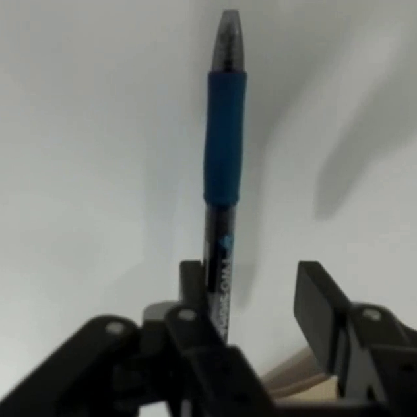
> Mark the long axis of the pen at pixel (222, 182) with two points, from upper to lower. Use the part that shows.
(230, 10) and (215, 341)
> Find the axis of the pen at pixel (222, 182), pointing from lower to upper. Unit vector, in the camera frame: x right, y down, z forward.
x=0.04, y=-0.99, z=-0.13
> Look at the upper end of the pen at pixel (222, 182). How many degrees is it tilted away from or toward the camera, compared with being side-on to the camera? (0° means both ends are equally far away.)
Toward by 5°.
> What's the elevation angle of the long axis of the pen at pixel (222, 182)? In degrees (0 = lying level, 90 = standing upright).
12°.
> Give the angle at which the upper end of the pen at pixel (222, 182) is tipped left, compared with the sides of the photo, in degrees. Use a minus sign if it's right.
-3
